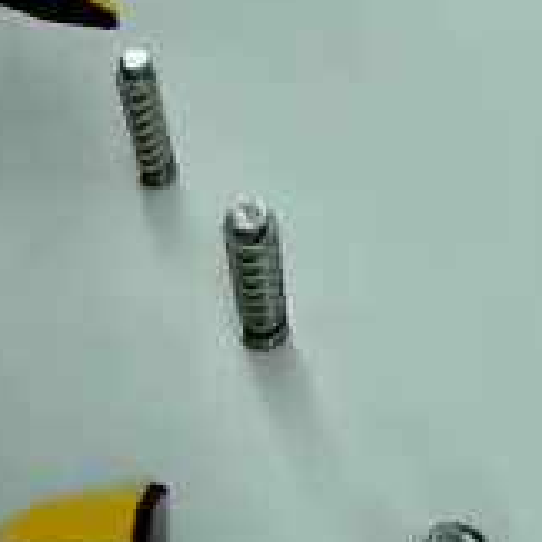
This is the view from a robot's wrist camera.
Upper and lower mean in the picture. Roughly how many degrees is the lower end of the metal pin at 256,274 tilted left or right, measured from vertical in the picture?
8 degrees right.

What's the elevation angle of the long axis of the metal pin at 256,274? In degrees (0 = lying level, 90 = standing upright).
89 degrees.

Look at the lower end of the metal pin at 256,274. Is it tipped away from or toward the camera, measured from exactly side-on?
Away.

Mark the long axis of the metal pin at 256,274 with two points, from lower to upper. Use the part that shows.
268,348 and 246,200

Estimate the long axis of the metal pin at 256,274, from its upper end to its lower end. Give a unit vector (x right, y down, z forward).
(0.07, 0.63, 0.77)

